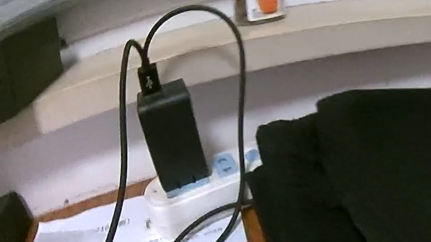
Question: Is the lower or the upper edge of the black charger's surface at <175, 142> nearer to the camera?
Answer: the upper edge

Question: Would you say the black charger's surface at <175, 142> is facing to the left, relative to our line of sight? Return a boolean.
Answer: false

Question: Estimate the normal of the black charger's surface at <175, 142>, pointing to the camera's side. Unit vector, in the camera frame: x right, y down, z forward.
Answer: (0.23, 0.34, -0.91)

